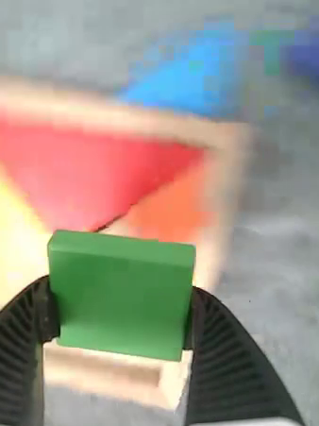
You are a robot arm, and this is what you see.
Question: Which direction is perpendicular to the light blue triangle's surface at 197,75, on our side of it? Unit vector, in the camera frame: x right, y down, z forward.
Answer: [0.01, 0.21, -0.98]

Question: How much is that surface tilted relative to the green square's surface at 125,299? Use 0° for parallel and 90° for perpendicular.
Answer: 14°

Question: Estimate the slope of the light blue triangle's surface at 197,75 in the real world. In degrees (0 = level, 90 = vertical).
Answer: 2°

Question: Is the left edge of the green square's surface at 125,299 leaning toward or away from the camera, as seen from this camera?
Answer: Away

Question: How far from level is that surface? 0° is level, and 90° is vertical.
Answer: 12°

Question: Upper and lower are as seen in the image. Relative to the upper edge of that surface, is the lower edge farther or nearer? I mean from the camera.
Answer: Farther

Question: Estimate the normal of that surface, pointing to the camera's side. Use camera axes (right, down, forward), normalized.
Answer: [-0.09, 0.42, -0.90]

